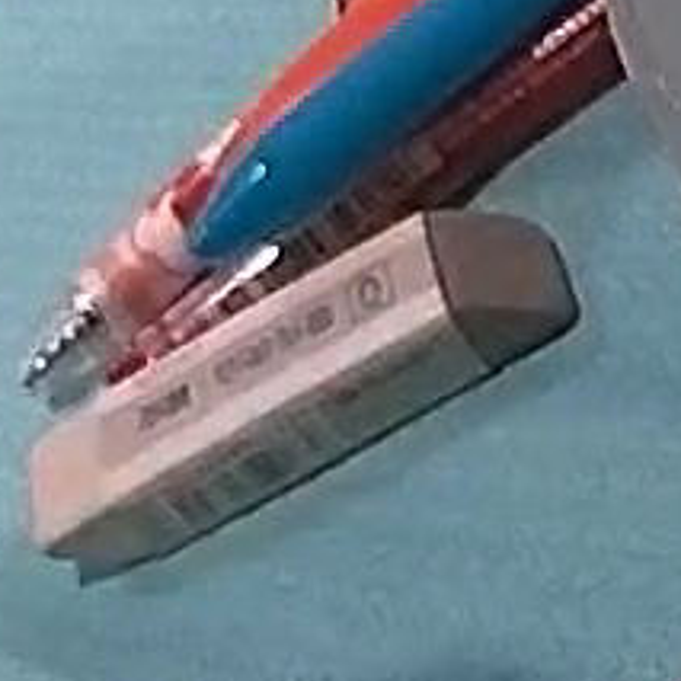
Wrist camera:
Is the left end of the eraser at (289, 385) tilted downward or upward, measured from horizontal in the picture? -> downward
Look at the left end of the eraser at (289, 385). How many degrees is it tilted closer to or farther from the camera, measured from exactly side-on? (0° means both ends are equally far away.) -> farther from the camera by 16 degrees
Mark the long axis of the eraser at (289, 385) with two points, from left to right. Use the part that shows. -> (33, 533) and (551, 240)
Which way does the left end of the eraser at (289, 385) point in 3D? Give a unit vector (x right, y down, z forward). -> x=-0.86, y=0.46, z=0.23
